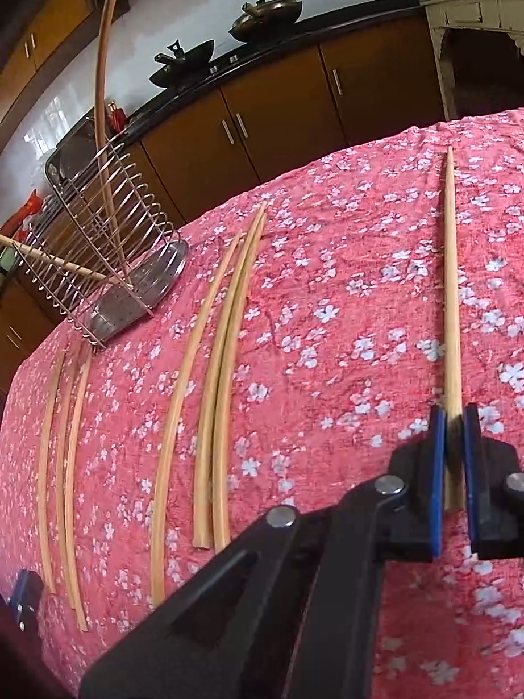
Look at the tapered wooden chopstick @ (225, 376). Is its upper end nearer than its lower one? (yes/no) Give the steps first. Ends: upper (263, 204); lower (224, 552)
Axis, lower to upper (right, down, forward): (0.08, -0.80, 0.60)
Result: no
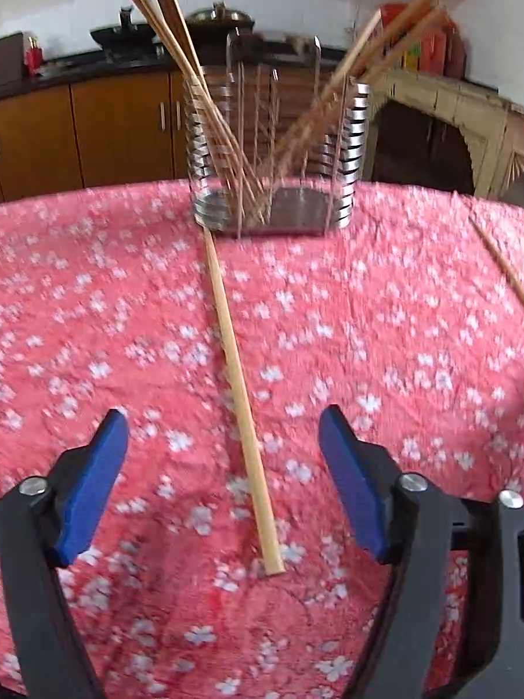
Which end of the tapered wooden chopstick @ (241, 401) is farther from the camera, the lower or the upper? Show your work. Ends: upper (206, 227); lower (275, 573)
Axis, lower to upper (right, down, forward): (-0.20, -0.73, 0.66)
Result: the upper end
